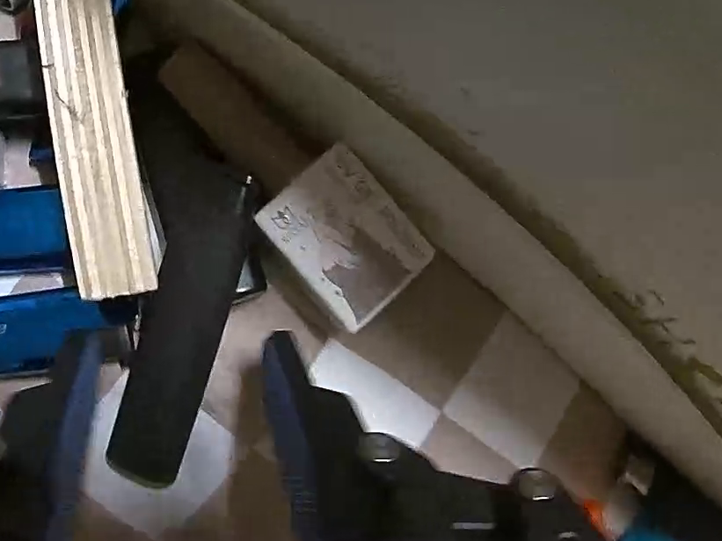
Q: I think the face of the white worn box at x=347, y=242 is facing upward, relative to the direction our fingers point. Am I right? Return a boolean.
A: True
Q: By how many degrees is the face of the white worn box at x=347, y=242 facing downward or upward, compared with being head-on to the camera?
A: Up by 3 degrees.
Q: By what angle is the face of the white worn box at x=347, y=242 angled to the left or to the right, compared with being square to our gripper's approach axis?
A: Left by 1 degree.
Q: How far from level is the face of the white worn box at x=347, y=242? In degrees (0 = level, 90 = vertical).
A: 9 degrees.
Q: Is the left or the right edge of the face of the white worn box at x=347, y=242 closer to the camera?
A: Left.
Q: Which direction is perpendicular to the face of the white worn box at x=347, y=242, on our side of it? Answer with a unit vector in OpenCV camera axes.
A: x=0.30, y=0.01, z=-0.95
